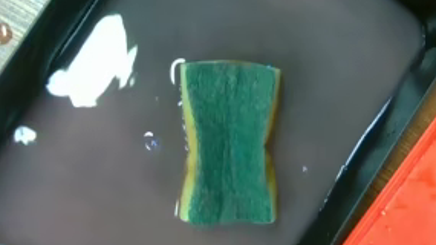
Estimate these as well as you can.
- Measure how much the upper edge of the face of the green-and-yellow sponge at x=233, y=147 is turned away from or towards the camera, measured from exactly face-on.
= 7 degrees towards
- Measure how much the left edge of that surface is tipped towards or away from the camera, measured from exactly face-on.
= 1 degree away
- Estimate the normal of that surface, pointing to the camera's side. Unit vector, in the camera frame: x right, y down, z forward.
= (-0.04, 0.07, -1.00)
